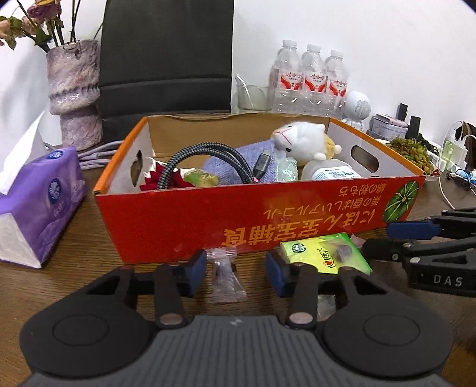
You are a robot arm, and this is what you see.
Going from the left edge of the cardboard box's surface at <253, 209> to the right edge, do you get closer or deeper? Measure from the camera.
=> deeper
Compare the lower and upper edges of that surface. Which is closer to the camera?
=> the upper edge
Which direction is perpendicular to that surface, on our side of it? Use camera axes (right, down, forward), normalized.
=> (0.21, 0.57, -0.79)
